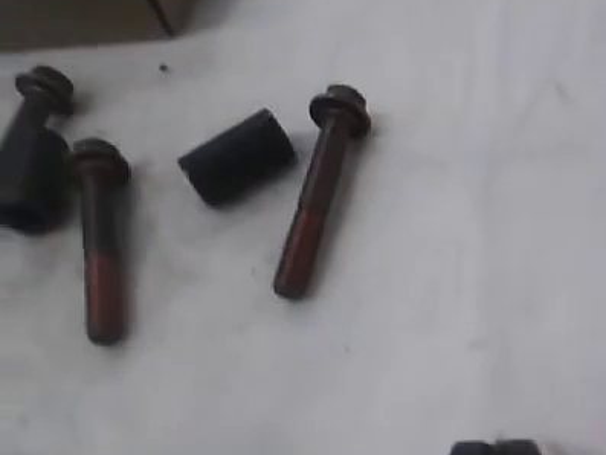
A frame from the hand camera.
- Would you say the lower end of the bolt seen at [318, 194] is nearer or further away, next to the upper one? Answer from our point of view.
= Nearer.
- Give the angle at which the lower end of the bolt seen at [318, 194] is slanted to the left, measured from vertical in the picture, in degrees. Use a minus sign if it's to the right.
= 17
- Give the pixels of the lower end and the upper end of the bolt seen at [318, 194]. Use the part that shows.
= [286, 298] and [351, 87]
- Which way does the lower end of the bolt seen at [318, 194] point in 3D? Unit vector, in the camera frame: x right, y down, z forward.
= (-0.26, 0.82, -0.51)
